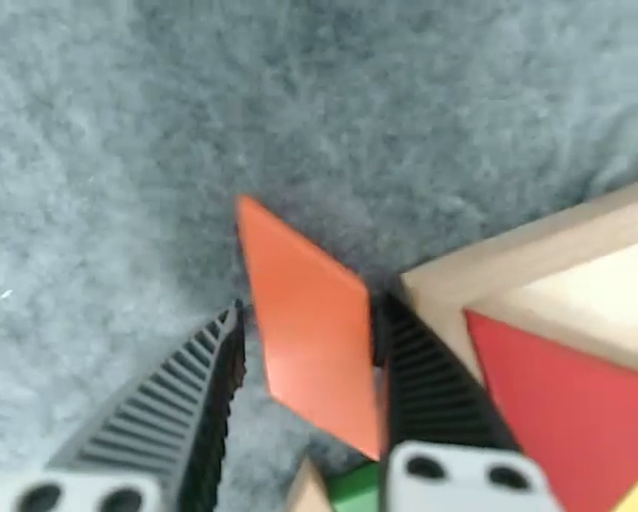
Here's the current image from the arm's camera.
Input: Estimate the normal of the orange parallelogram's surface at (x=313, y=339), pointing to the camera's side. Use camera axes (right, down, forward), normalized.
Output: (-0.02, 0.38, -0.93)
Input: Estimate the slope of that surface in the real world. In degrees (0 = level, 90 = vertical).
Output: 4°.
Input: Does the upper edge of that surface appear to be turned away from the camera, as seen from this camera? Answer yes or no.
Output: No.
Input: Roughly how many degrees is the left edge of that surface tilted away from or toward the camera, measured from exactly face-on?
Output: 2° away.
